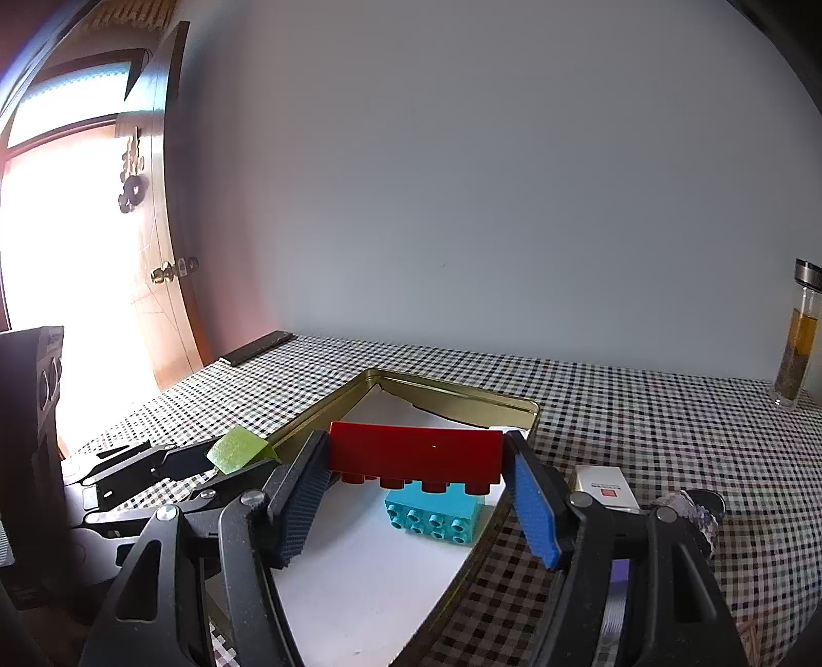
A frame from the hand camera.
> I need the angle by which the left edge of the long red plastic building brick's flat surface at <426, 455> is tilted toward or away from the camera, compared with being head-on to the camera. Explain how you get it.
Normal (right, down, forward): [-0.15, -0.36, -0.92]
Result: Away by 6°
